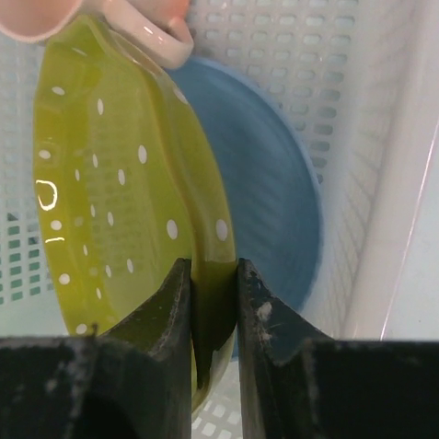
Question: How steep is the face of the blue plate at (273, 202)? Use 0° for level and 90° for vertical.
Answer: 4 degrees

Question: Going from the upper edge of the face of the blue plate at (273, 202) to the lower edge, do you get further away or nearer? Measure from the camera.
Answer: Further away

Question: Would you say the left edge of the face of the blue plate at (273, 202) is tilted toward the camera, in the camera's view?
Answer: No

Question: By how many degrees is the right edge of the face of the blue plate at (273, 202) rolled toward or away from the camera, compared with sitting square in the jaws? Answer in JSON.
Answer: {"direction": "toward", "degrees": 30}

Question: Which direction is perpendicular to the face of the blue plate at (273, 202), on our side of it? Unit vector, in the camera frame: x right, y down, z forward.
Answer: x=-0.50, y=0.18, z=-0.85

